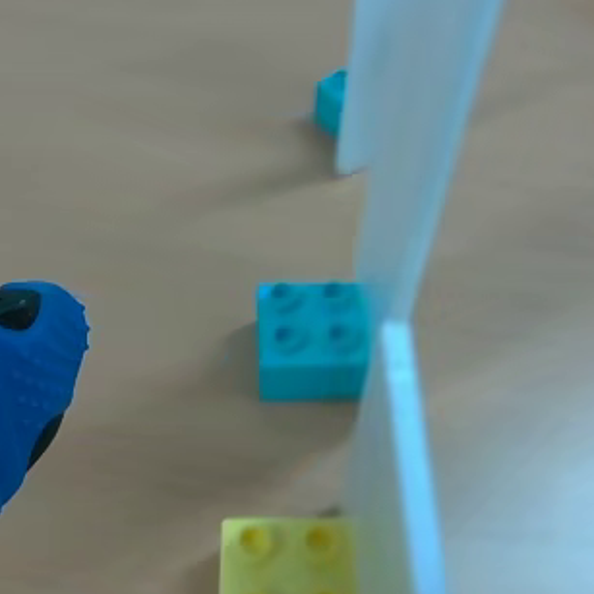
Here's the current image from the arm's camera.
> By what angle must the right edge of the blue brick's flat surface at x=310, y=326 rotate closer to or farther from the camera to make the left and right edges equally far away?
turn it 5 degrees closer to the camera
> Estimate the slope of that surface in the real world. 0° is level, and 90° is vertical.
6 degrees
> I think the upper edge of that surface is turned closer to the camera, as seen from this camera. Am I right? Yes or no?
no
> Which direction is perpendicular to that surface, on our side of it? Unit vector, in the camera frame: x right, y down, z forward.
[0.06, -0.55, -0.83]
